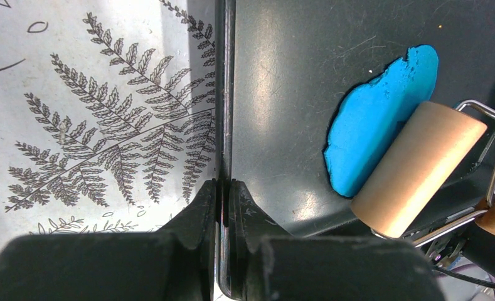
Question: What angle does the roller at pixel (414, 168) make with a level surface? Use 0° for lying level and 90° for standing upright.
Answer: 2°

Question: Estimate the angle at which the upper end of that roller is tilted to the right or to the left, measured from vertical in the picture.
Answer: right by 37°

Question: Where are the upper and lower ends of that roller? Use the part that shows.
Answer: (466, 98) and (369, 228)

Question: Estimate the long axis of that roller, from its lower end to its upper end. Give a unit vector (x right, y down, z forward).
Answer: [0.44, -0.86, -0.27]

